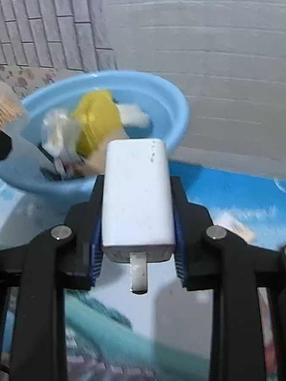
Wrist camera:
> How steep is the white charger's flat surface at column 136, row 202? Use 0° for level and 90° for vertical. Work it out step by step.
Normal (right, down, forward): [-0.03, -0.51, -0.86]
Up: [-0.12, -0.65, -0.75]
Result: 12°
